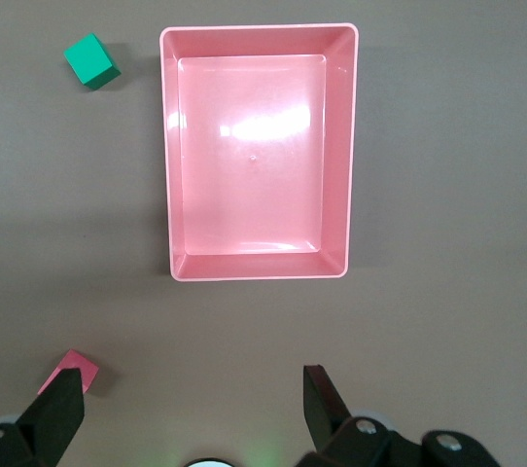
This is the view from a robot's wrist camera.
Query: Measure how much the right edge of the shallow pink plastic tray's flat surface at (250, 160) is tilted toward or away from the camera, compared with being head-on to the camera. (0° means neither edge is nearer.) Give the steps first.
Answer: Normal (right, down, forward): [0.11, 0.20, -0.97]
Result: 4° away from the camera
